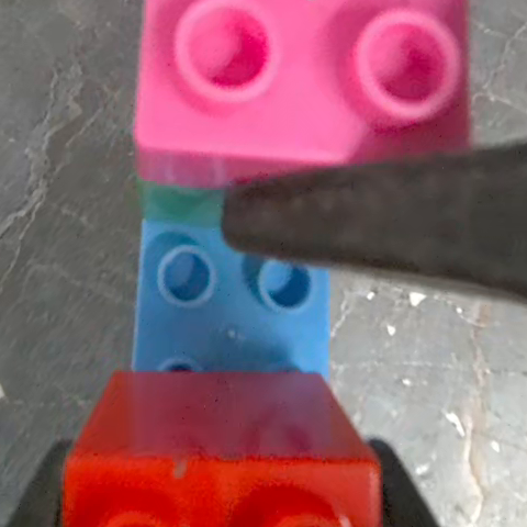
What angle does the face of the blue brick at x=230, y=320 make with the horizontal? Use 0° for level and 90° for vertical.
5°
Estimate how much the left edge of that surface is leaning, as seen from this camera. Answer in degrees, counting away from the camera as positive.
-6
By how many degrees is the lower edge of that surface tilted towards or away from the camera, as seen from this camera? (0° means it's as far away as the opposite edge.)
away by 5°
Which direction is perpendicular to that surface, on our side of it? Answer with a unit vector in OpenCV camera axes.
x=0.15, y=0.02, z=-0.99
